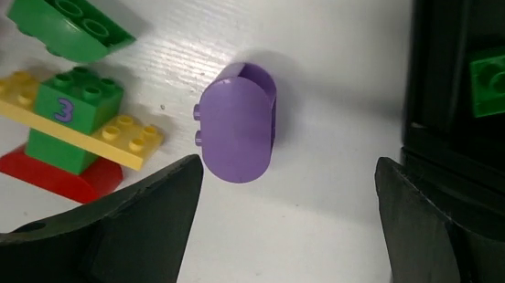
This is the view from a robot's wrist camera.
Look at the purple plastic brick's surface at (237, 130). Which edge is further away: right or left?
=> the left edge
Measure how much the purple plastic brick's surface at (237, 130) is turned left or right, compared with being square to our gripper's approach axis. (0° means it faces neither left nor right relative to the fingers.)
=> 0 deg
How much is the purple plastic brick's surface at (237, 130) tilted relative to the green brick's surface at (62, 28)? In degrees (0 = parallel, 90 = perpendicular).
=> 1 deg
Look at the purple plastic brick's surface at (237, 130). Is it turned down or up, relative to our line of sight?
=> down
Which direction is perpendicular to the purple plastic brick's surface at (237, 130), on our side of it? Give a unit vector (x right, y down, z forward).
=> (-0.13, 0.42, -0.90)
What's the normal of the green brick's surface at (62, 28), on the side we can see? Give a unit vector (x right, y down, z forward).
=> (-0.13, 0.43, -0.89)
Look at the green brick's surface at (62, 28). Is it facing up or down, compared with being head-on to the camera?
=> down
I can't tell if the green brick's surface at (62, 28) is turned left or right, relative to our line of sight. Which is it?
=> left
